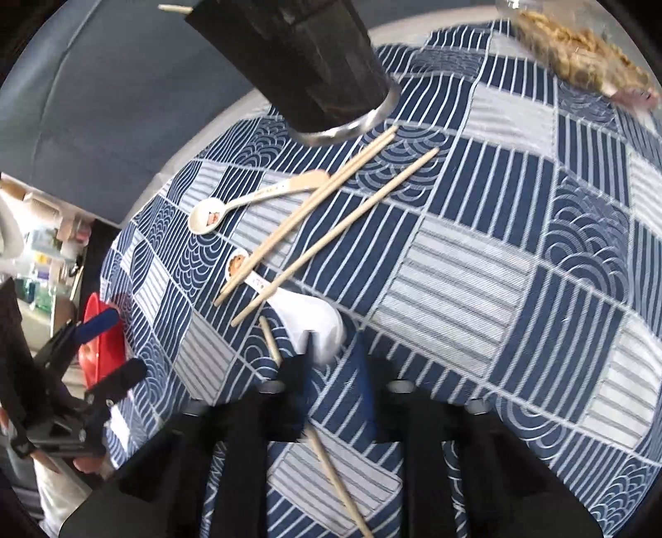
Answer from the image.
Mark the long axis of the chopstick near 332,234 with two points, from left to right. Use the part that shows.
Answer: 230,325 and 438,148
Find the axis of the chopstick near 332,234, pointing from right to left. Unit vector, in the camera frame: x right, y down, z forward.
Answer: x=-0.76, y=0.64, z=0.12
